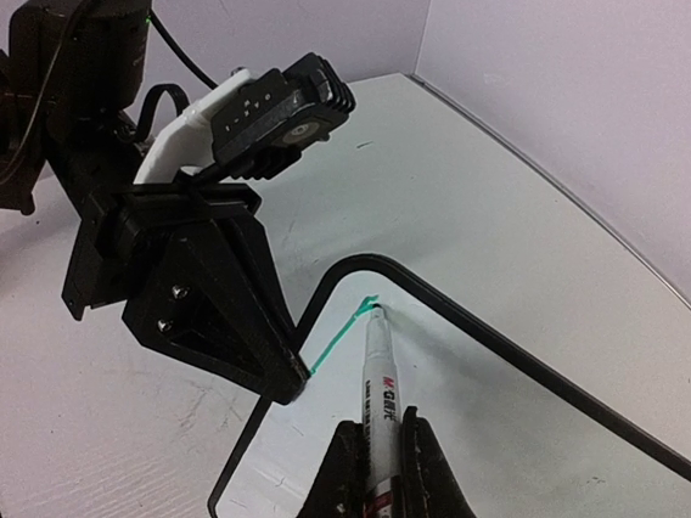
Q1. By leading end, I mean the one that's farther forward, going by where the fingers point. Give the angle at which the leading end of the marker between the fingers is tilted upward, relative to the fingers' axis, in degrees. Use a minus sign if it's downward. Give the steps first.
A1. Ends: upper 377,305; lower 385,517
Axis, lower to upper (right, down, forward): x=0.06, y=-0.37, z=0.93
Fingers: x=0.07, y=-0.51, z=0.86
Result: -9

